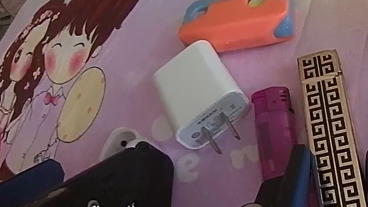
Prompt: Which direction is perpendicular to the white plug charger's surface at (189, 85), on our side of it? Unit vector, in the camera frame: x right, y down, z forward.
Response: [-0.49, -0.41, -0.77]

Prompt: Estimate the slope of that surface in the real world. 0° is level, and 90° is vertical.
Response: 4 deg

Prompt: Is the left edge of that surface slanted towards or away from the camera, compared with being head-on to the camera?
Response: Away from the camera

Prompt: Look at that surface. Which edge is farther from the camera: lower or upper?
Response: The upper edge

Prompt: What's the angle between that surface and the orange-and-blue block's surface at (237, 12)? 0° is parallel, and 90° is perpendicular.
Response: 4 deg

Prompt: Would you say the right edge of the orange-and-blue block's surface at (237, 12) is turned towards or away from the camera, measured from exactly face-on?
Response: Towards the camera

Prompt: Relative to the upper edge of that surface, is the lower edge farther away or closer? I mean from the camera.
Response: Closer

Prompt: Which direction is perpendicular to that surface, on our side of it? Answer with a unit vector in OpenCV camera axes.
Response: [-0.50, -0.46, -0.73]

